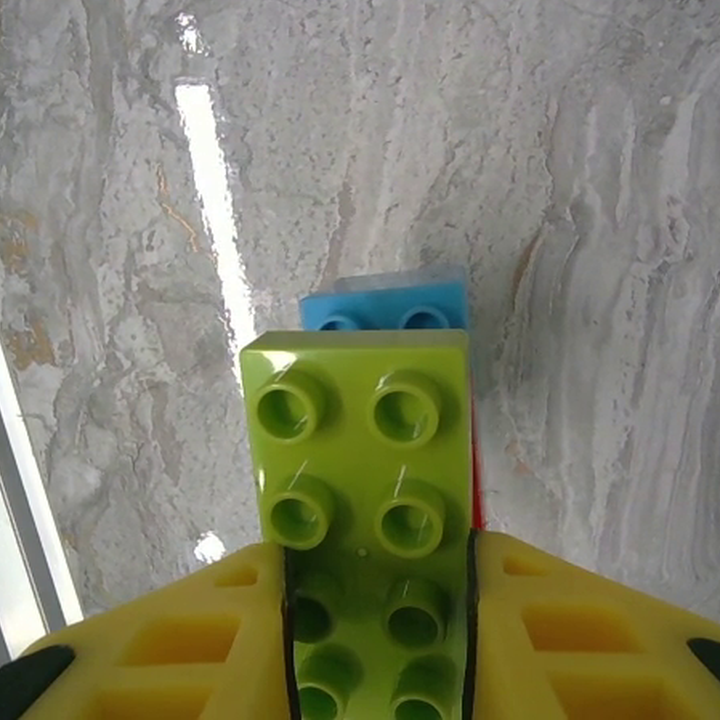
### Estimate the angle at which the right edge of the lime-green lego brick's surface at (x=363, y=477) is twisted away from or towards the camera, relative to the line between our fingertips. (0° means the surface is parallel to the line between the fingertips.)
Towards by 8°

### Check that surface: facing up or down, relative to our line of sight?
Down

